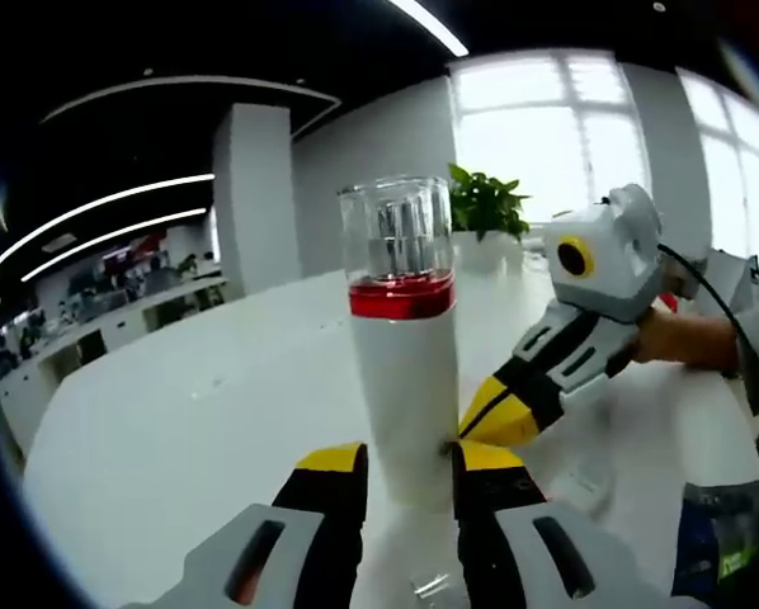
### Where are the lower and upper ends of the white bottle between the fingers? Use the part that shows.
<418, 512> and <396, 178>

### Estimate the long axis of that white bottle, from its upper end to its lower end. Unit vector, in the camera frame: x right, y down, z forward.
(0.09, 0.96, 0.26)

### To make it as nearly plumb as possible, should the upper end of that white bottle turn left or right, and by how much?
Turn it 1° left

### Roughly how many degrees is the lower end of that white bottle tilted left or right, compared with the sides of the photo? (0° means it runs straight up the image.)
4° right

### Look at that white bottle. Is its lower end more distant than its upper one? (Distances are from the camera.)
Yes

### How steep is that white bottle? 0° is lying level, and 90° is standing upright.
89°

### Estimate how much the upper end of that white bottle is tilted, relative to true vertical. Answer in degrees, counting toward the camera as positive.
0

